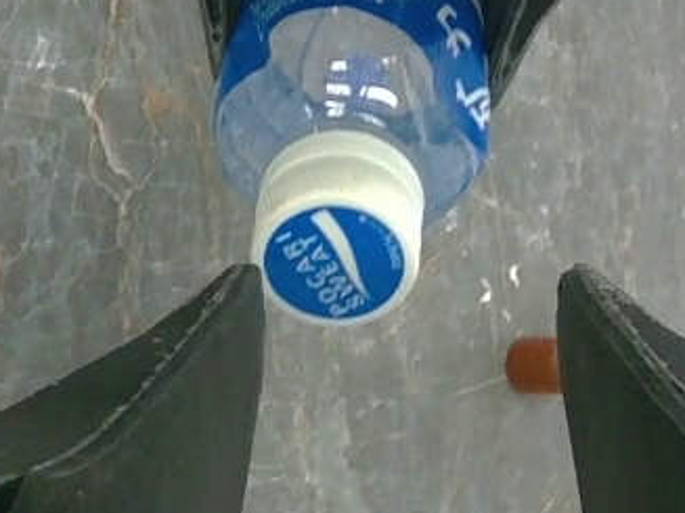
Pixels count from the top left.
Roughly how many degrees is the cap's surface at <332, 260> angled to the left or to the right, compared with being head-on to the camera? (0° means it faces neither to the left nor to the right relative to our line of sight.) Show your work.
Normal (right, down, forward): x=-0.02, y=0.53, z=-0.85
Result: to the left by 2°
